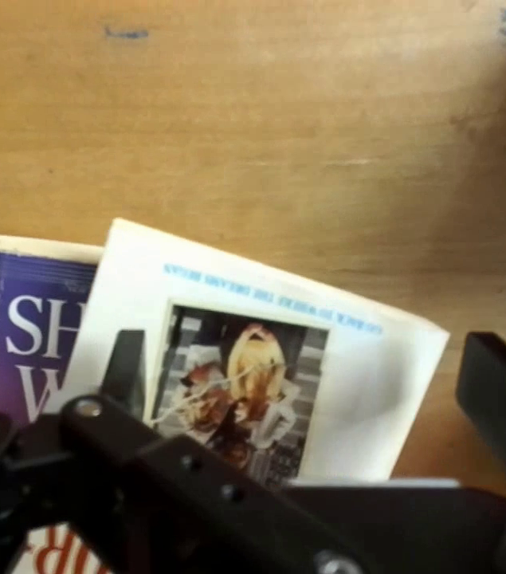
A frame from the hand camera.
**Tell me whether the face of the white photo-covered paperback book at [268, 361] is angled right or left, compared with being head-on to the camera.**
right

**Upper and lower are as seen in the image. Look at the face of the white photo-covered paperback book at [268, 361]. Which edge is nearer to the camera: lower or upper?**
upper

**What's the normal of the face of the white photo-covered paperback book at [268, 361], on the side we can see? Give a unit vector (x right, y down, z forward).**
(0.13, 0.19, -0.97)

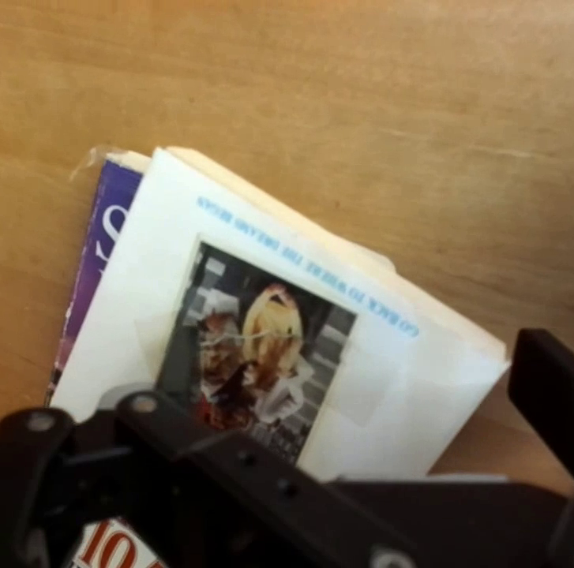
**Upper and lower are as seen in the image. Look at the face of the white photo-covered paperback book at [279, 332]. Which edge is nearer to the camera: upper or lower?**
upper

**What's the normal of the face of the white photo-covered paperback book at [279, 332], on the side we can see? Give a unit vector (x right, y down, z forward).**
(-0.32, 0.16, -0.93)

